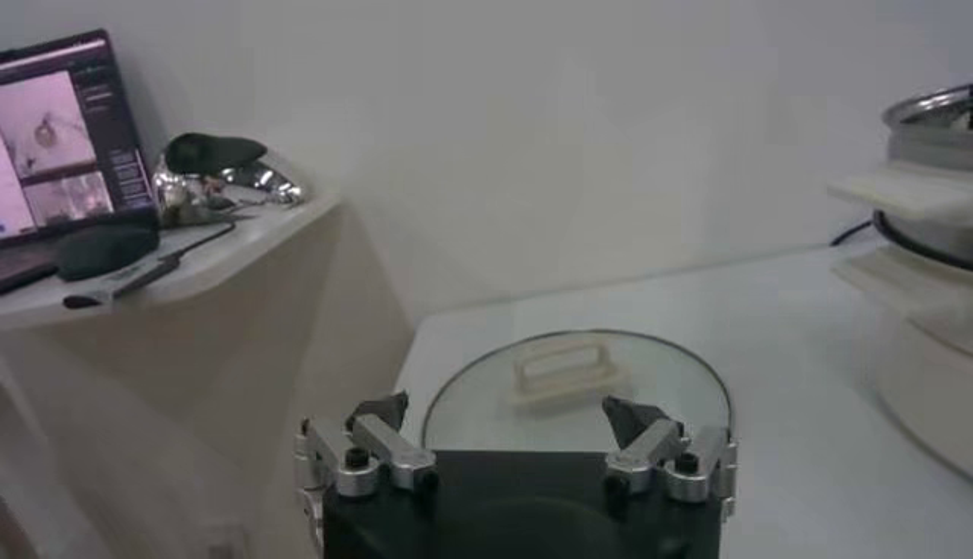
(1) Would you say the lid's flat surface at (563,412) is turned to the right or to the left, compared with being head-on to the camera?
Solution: Left.
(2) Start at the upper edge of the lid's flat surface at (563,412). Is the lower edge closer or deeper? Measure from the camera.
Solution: Closer.
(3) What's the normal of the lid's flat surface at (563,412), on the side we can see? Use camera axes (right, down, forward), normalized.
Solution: x=-0.19, y=-0.90, z=-0.39
